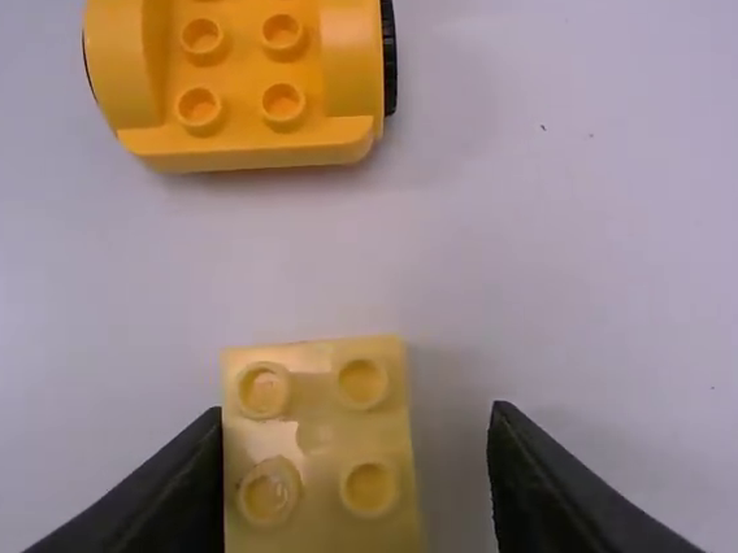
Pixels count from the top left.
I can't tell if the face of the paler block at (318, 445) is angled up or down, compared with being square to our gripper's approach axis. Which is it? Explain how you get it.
Normal (right, down, forward): x=0.05, y=-0.23, z=-0.97
Fingers: x=-0.01, y=-0.49, z=0.87
Result: up

